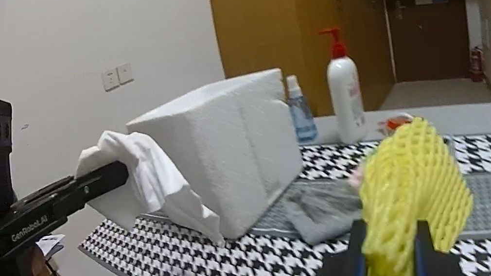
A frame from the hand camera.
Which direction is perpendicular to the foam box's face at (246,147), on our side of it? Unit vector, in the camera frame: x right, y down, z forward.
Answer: (0.72, -0.03, -0.69)
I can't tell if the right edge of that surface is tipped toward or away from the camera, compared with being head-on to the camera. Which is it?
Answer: Away
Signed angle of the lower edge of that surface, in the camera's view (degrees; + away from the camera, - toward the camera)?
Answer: -1
